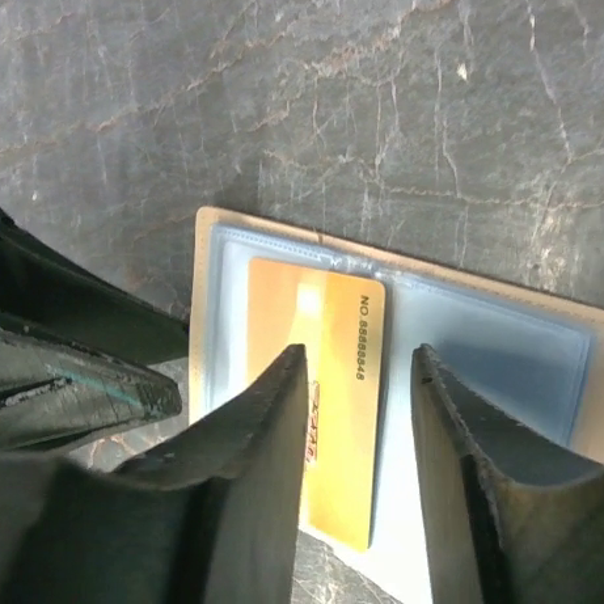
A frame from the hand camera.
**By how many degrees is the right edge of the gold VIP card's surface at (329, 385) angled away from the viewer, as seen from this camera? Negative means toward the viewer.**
-42

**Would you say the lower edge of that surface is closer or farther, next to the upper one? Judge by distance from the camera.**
Farther.

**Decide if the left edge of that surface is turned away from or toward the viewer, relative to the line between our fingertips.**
Away.

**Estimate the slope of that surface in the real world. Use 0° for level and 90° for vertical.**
2°.

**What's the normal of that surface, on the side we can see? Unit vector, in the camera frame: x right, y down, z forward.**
x=-0.69, y=0.10, z=-0.72

